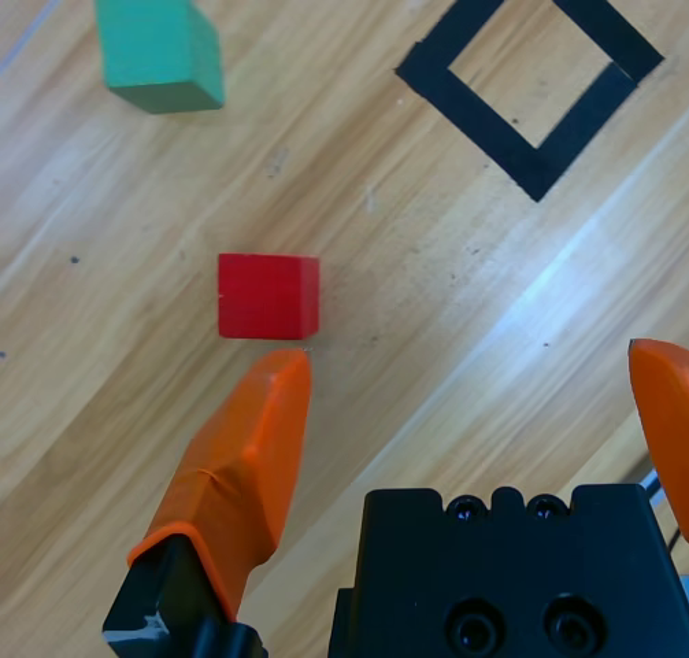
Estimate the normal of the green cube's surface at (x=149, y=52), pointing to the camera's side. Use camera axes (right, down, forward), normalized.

x=-0.15, y=0.11, z=-0.98

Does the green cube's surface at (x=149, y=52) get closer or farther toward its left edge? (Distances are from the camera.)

Farther

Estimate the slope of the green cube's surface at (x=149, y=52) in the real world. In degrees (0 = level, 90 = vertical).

1°

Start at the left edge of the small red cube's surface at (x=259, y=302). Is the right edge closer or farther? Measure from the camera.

Closer

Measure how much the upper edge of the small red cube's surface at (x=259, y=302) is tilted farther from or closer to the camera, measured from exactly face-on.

4° closer

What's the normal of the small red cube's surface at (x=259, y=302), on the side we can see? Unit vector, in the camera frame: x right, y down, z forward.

x=-0.17, y=0.11, z=-0.98

